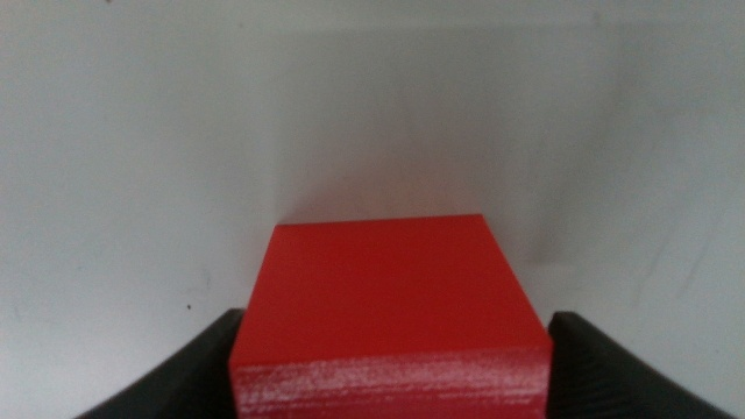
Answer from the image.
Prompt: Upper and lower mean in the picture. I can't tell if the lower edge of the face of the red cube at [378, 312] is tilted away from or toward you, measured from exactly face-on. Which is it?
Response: Toward me.

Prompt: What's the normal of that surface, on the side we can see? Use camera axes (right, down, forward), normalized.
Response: (-0.02, -0.89, -0.45)

